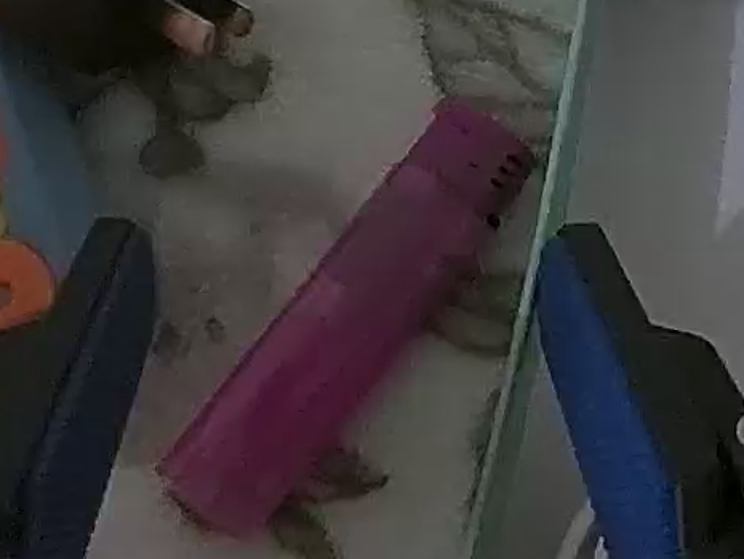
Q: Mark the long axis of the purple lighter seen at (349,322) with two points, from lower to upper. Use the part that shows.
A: (193,515) and (498,122)
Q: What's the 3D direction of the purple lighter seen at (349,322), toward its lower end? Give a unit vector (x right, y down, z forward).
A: (-0.60, 0.79, -0.10)
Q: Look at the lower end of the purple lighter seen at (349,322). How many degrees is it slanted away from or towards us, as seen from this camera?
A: Towards us by 3 degrees.
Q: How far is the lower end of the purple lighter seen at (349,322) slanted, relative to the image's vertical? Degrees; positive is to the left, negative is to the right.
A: 38
